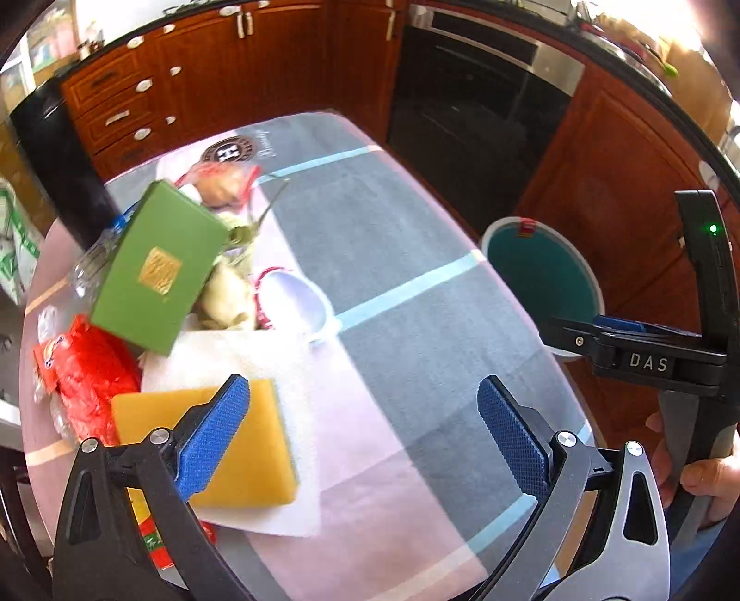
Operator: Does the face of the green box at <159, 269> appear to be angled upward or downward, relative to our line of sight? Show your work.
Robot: Normal (right, down, forward): [0.73, 0.26, -0.64]
Result: down
